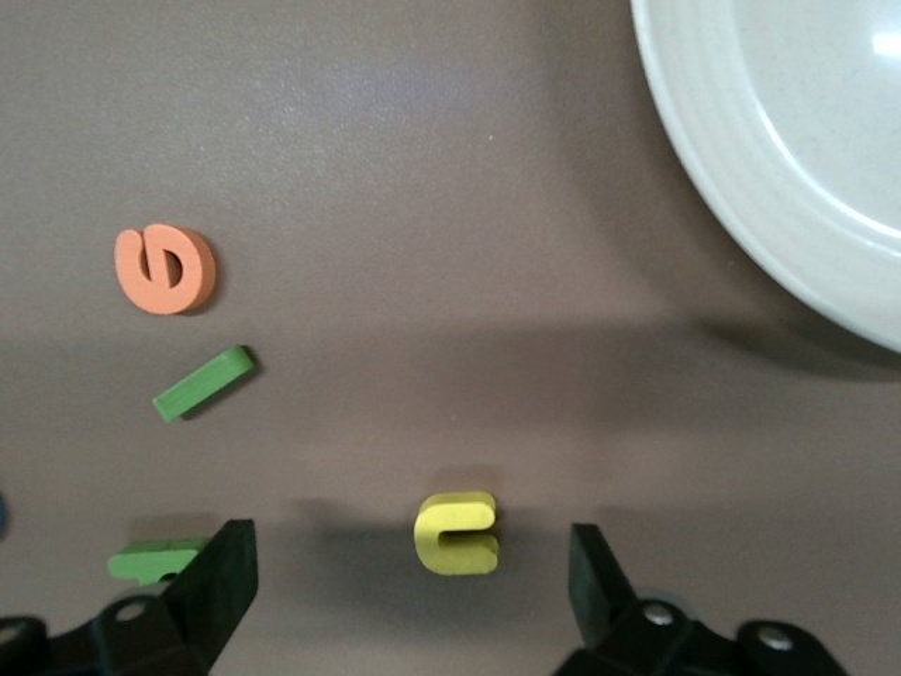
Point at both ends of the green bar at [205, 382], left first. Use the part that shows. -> [159, 413] and [247, 352]
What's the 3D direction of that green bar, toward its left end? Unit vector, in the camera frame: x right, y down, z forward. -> [-0.83, 0.54, 0.13]
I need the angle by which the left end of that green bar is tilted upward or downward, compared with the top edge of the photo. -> 35° downward.
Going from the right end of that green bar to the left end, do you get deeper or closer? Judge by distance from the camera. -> Deeper.
